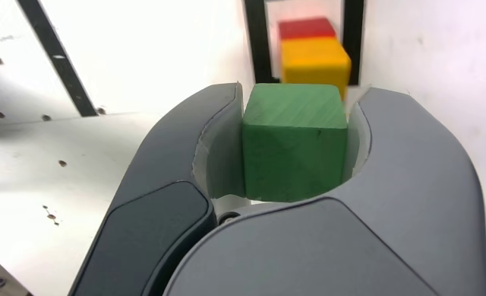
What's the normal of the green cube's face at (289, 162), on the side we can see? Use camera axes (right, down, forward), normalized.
[-0.15, 0.50, -0.86]
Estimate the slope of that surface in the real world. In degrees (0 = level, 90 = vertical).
12°
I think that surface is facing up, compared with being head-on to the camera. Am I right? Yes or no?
no
